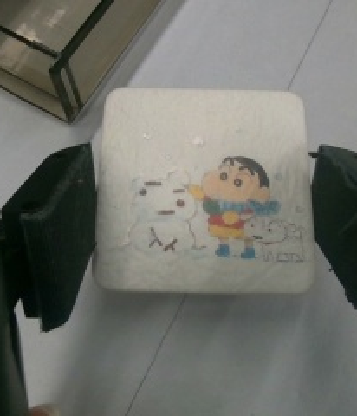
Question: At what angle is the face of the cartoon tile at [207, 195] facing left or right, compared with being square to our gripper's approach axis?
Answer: 2° left

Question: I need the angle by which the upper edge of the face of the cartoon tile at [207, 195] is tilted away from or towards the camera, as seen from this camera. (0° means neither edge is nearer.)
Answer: 16° away

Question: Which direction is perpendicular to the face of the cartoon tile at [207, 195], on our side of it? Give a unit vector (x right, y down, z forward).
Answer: (-0.03, -0.24, -0.97)

